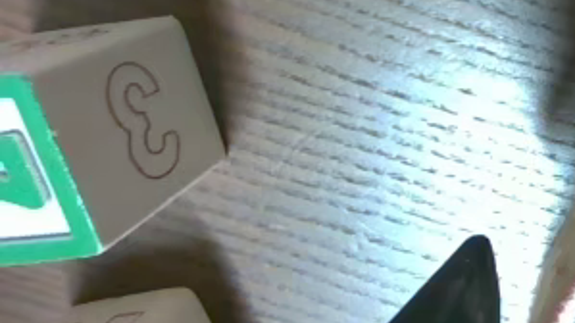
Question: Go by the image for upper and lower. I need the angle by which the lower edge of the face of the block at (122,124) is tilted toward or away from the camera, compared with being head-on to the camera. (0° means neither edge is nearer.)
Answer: Toward by 5°

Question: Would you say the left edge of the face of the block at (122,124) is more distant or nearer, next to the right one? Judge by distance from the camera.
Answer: Nearer

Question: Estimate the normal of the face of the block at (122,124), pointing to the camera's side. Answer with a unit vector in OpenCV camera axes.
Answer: x=0.83, y=-0.05, z=-0.56

